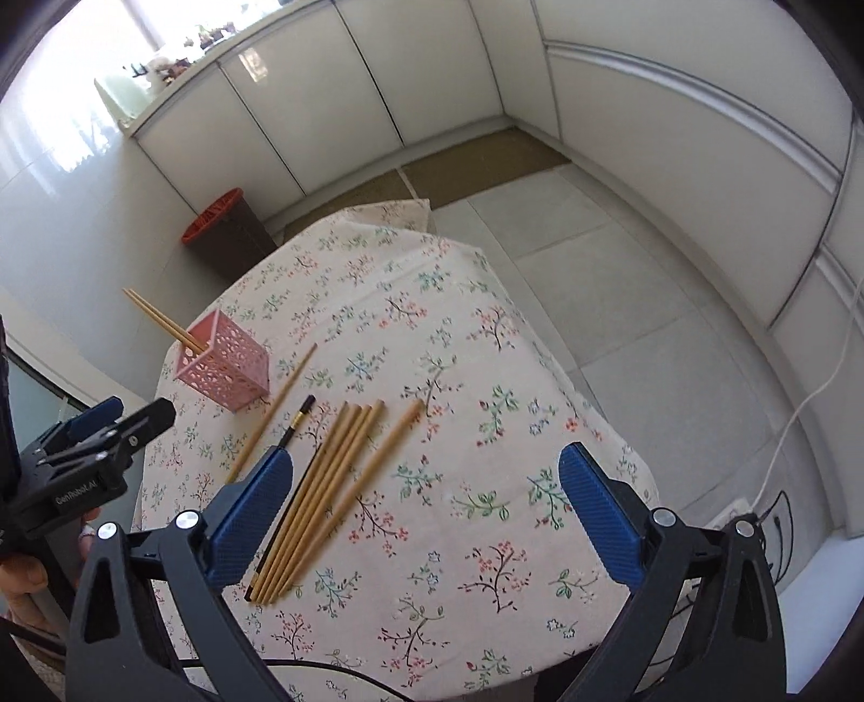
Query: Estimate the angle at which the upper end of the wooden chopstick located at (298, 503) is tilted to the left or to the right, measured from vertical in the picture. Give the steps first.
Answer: Ends: upper (349, 404); lower (251, 600)
Result: 27 deg right.
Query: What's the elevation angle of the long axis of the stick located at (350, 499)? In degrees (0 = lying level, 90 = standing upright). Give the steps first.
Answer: Ends: lower (280, 595); upper (419, 399)
Axis, upper to lower (right, down, forward): (-0.55, 0.79, -0.27)
Up: (-0.31, -0.50, -0.81)
Result: 0 deg.
